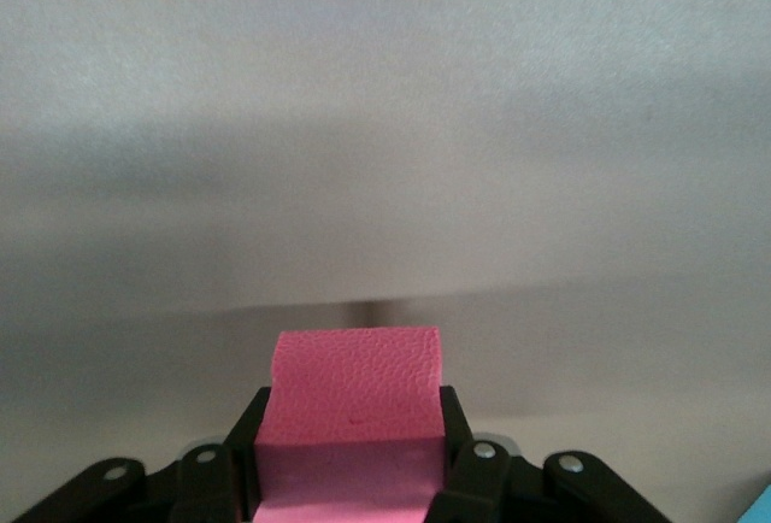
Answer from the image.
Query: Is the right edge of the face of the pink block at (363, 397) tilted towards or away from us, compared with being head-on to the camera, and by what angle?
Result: towards by 2°
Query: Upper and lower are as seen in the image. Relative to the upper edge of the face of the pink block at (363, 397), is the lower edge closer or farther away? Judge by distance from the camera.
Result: closer
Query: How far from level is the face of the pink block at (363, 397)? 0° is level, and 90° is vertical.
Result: 88°
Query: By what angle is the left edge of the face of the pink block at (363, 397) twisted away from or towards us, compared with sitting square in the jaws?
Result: towards by 1°
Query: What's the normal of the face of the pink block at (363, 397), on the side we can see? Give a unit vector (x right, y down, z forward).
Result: [0.00, -0.93, -0.37]
